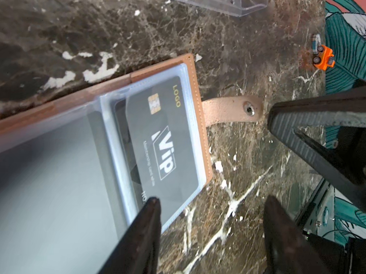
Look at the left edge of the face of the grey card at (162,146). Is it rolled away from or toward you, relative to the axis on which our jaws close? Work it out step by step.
Normal (right, down, forward): [0.73, 0.15, -0.66]
Line between the fingertips: [0.99, 0.01, -0.11]
Result: toward

